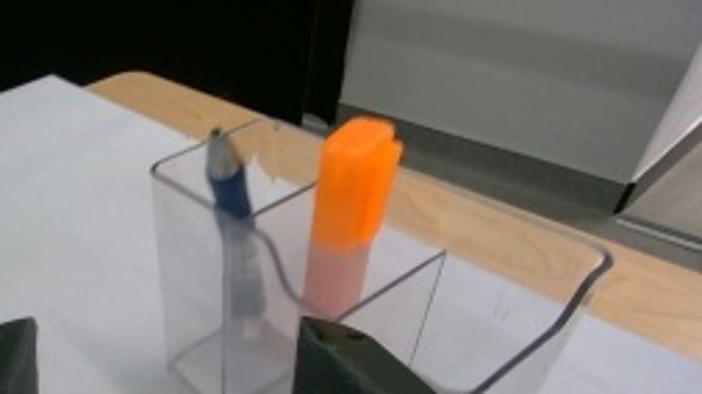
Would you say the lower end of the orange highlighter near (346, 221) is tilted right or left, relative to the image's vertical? Left
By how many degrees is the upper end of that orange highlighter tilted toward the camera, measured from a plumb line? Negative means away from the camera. 0
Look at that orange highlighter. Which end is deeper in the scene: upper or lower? Lower
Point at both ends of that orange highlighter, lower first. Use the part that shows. (325, 317) and (369, 119)
